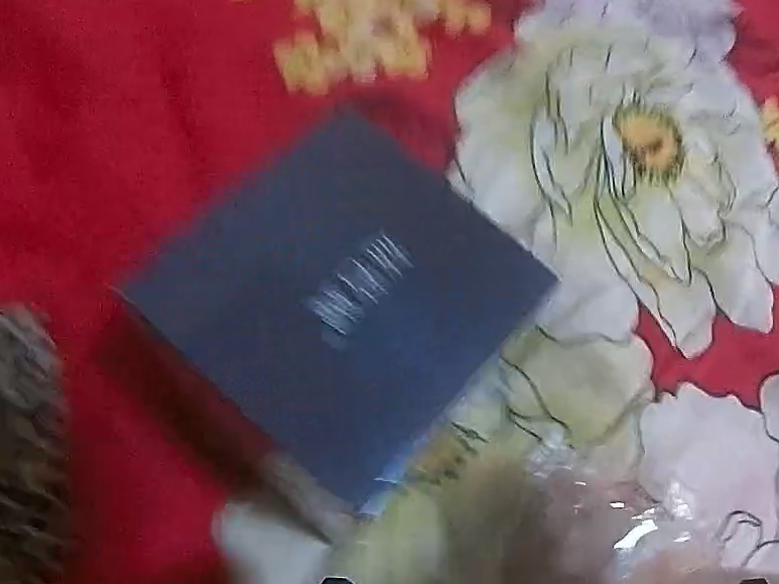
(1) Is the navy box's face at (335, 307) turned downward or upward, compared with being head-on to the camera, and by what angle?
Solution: 24 degrees upward
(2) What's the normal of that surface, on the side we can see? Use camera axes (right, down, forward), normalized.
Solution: x=0.16, y=-0.43, z=-0.89
